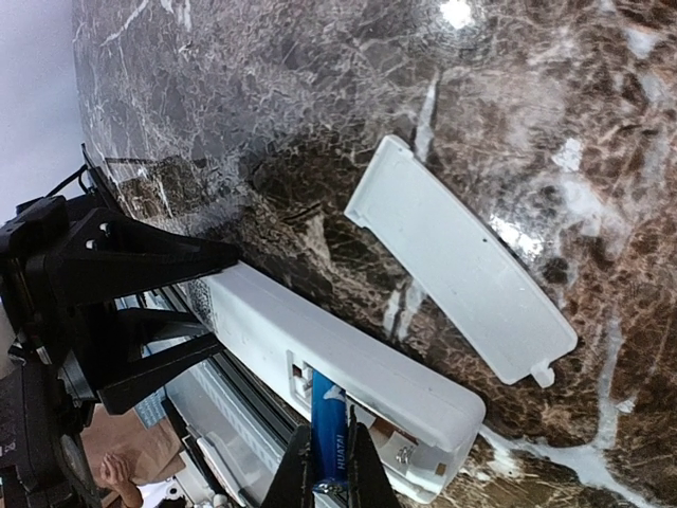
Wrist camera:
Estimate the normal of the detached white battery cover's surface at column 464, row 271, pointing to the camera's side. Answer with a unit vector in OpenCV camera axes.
x=-0.70, y=0.33, z=-0.63
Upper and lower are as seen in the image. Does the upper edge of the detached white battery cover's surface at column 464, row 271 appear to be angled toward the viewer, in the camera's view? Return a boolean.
True
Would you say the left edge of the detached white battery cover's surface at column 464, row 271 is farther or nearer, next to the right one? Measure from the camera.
Farther
